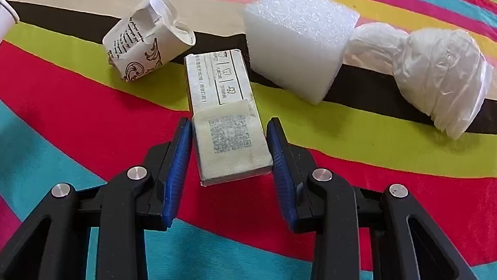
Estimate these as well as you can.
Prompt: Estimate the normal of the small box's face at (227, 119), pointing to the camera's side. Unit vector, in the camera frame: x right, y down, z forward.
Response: [-0.01, -0.32, -0.95]

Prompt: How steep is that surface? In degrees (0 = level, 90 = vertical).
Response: 10 deg

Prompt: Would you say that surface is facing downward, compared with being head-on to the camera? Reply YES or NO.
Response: NO

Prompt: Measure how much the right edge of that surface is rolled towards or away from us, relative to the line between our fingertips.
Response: 4 deg towards us

